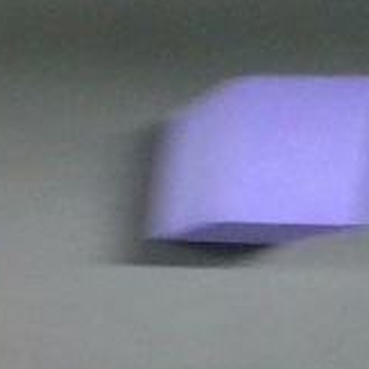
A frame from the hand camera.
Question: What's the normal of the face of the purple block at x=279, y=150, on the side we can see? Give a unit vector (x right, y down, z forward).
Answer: [0.35, -0.15, -0.93]

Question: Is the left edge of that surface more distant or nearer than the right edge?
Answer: nearer

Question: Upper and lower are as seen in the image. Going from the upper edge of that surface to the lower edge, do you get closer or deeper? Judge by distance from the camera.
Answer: closer

